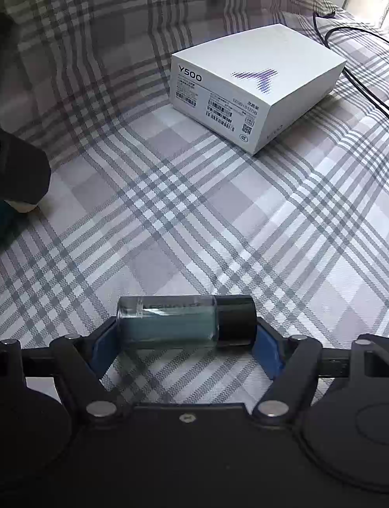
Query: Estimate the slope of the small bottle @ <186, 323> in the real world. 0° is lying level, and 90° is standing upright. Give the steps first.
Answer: Ends: right <256, 320>; left <117, 324>
Axis, left to right (right, down, forward): x=1.00, y=-0.02, z=0.06
Up: x=0.09, y=-0.41, z=-0.91
Result: 3°
